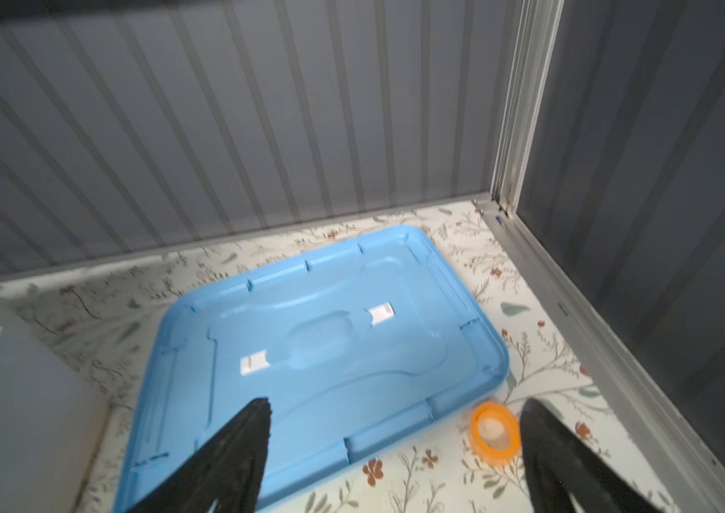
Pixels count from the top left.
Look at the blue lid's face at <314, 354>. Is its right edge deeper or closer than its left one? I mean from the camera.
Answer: closer
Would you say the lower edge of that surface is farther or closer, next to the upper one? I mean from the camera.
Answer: closer
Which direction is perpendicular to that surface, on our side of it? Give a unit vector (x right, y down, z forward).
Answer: [-0.14, -0.73, -0.66]
